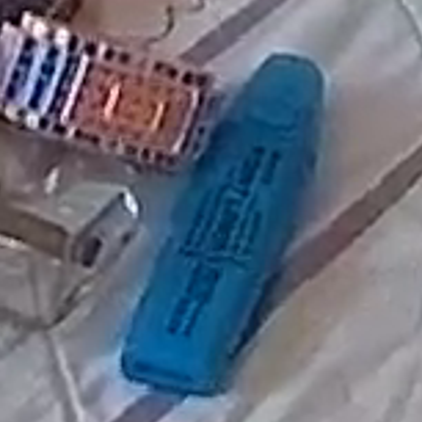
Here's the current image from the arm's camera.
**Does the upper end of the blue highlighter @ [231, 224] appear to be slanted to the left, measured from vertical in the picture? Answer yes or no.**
no

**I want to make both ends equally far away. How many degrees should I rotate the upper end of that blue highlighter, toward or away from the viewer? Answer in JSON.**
{"turn": "toward", "degrees": 43}

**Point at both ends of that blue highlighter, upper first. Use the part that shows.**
[292, 52] and [164, 393]

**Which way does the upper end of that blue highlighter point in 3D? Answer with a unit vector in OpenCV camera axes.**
[0.25, -0.69, 0.68]

